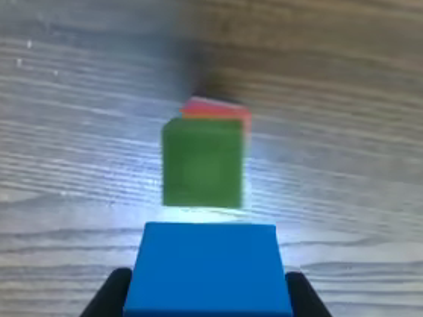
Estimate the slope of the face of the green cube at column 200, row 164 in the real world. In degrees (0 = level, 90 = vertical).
4 degrees
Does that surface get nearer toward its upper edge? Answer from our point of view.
Yep
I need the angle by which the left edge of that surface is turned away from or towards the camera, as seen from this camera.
1 degree away
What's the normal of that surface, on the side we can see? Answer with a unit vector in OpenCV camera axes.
(0.01, 0.25, -0.97)
